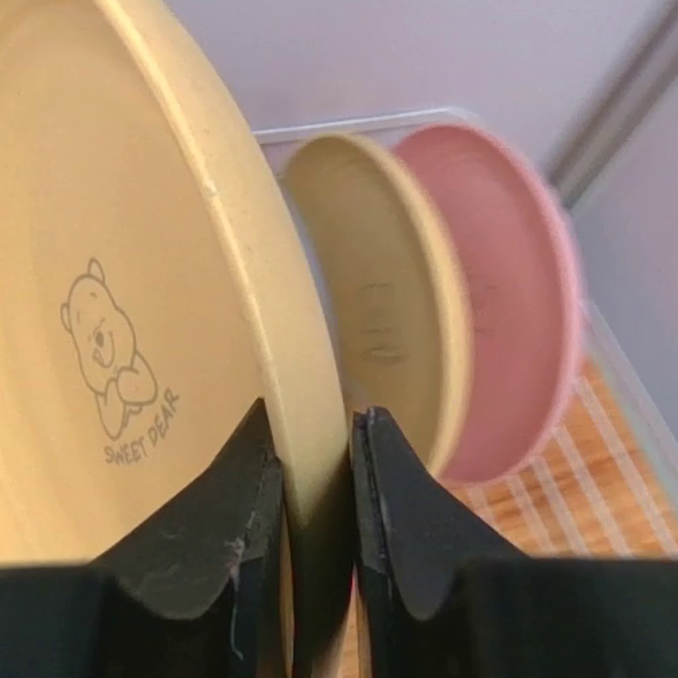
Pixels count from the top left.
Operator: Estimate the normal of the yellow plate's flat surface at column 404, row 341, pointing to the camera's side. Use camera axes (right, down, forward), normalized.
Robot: [-0.92, 0.08, -0.38]
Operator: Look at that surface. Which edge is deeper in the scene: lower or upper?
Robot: the lower edge
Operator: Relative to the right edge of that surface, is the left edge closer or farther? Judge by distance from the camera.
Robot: farther
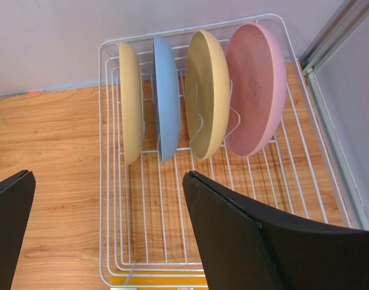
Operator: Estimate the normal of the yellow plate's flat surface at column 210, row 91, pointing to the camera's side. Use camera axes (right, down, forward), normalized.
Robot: [-0.99, 0.04, -0.14]
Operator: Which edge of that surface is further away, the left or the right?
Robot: the left edge
